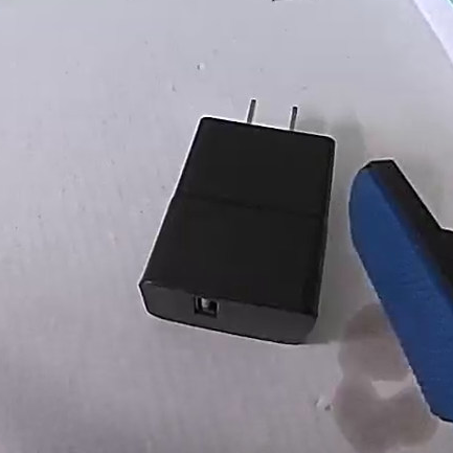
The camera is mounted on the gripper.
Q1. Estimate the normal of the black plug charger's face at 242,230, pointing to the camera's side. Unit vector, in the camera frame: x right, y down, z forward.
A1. x=0.02, y=-0.41, z=-0.91

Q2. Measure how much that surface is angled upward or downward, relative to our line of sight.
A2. up by 24 degrees

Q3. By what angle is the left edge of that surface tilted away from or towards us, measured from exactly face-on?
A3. towards by 3 degrees

